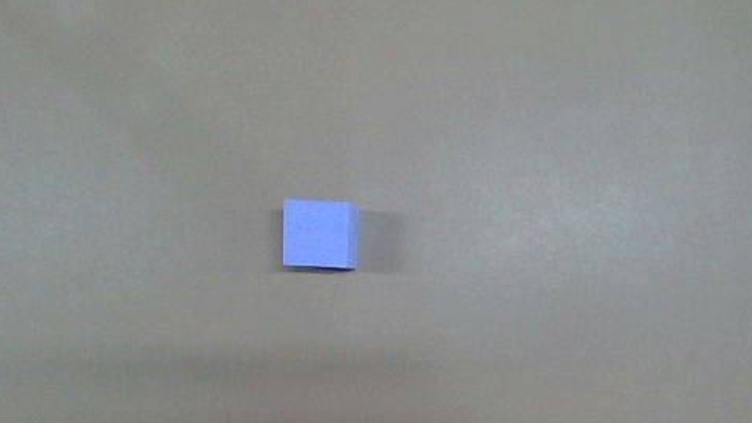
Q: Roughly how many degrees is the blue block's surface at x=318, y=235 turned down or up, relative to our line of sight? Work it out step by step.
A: Normal (right, down, forward): [-0.12, -0.09, -0.99]
Result: Up by 3°.
